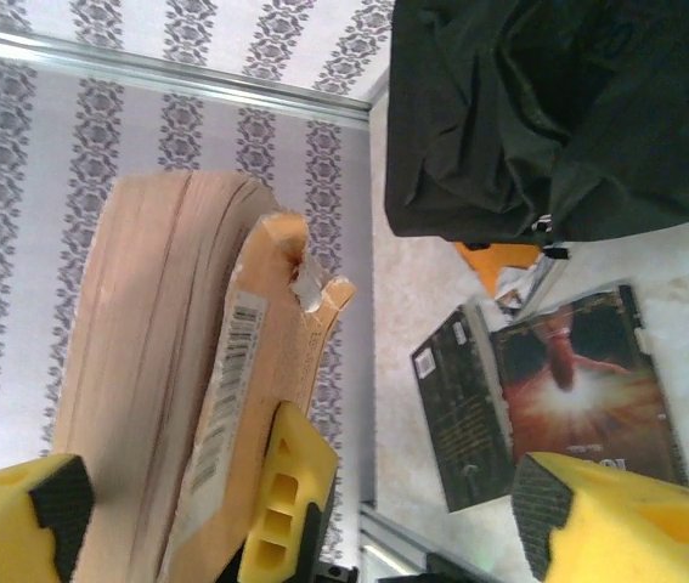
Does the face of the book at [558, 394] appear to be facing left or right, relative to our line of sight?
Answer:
left
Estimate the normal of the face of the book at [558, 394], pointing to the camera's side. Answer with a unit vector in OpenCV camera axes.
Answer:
(-0.89, -0.08, -0.45)
